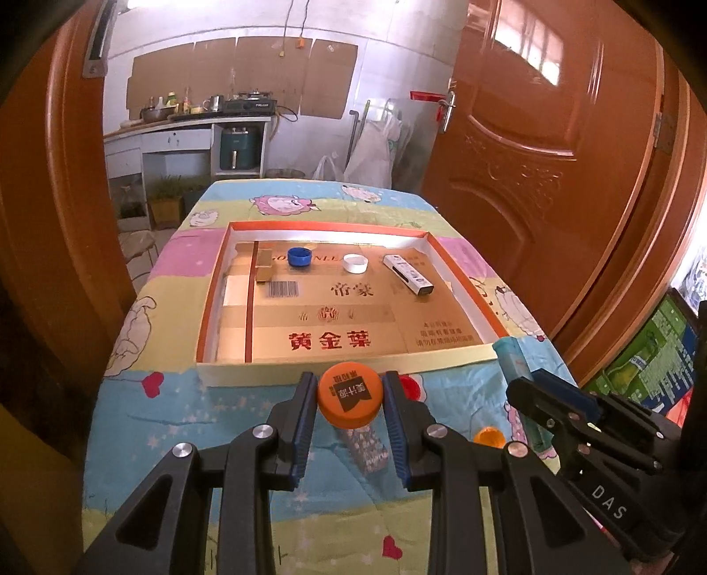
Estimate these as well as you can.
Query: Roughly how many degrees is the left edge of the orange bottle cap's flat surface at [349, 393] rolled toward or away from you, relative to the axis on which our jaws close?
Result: toward me by 2°
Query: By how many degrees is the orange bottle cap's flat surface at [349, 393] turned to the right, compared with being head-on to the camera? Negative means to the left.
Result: 2
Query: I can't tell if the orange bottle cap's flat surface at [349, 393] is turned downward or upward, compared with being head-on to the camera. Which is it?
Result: upward
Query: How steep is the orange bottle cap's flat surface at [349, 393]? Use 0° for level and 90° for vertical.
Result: 10°
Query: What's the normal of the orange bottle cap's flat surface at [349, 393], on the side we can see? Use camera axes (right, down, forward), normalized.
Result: x=0.05, y=-0.71, z=-0.70
